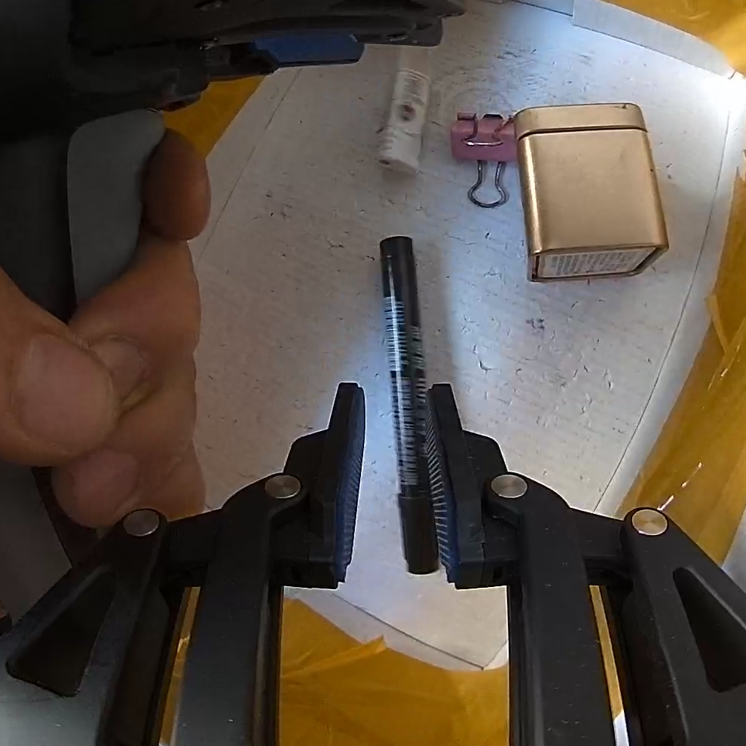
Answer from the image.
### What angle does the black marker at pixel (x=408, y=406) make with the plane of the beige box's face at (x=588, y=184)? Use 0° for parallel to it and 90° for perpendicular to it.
2°

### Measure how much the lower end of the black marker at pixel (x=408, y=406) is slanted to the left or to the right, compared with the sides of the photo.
to the right by 4°

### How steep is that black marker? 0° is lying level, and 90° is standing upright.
1°

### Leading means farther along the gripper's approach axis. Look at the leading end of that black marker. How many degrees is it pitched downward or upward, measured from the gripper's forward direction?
upward by 63°

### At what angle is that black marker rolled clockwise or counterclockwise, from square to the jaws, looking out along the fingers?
counterclockwise by 4°

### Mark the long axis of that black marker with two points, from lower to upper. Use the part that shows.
(x=418, y=574) and (x=396, y=236)

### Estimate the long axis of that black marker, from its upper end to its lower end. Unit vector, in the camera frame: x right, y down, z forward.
x=0.06, y=1.00, z=0.00

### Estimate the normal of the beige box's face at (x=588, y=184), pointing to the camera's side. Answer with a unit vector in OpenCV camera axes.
x=-0.30, y=0.05, z=-0.95

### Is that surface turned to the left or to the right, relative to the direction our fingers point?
to the left

